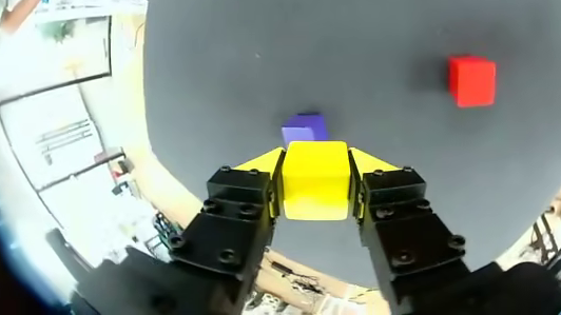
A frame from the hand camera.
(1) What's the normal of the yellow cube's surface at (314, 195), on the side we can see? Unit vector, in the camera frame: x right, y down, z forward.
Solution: (-0.21, 0.53, -0.82)
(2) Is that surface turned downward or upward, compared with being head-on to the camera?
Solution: down
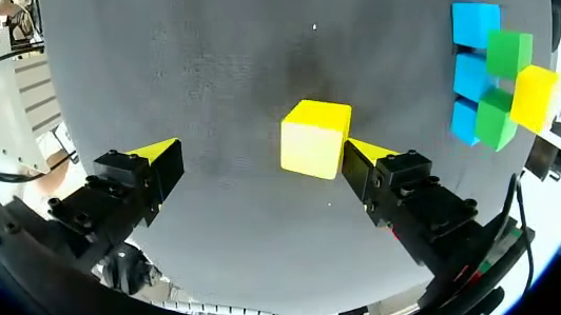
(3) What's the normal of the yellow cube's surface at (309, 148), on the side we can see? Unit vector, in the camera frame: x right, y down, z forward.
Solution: (-0.33, 0.52, -0.79)
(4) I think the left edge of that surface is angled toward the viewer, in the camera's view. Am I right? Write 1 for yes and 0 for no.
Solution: 0
